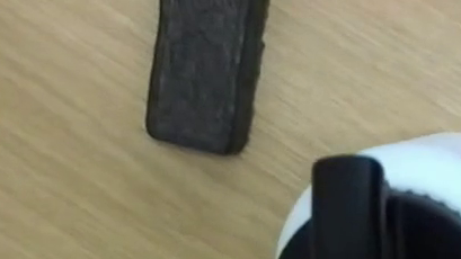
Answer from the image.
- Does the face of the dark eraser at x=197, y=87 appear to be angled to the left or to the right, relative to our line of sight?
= To the left
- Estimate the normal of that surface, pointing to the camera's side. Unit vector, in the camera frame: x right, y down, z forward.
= [-0.31, 0.03, -0.95]
